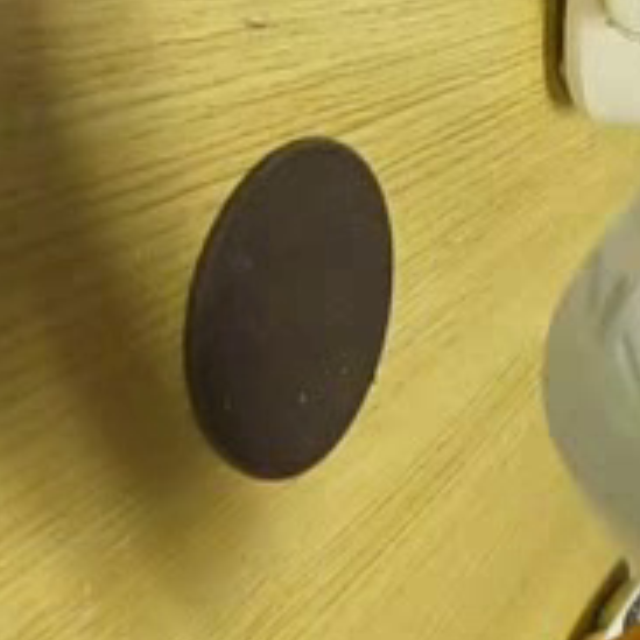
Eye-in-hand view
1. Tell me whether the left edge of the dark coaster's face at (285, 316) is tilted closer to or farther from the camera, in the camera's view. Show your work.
Normal (right, down, forward): x=0.81, y=0.21, z=-0.55
Result: Closer
